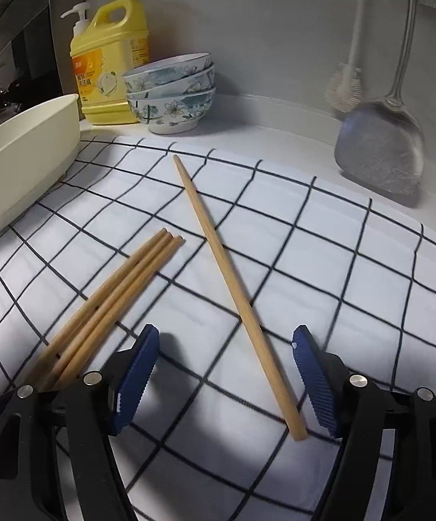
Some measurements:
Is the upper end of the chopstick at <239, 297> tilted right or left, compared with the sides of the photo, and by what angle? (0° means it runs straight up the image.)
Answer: 24° left
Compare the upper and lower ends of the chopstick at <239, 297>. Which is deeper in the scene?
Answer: upper
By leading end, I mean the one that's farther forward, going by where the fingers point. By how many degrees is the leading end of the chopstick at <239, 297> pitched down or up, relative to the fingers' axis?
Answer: 41° up
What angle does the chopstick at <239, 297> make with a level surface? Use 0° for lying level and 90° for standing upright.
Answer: 0°
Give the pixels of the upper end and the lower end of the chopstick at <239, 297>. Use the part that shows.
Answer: <174, 154> and <302, 439>
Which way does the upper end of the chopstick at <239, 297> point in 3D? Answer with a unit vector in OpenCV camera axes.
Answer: (-0.32, -0.75, 0.58)
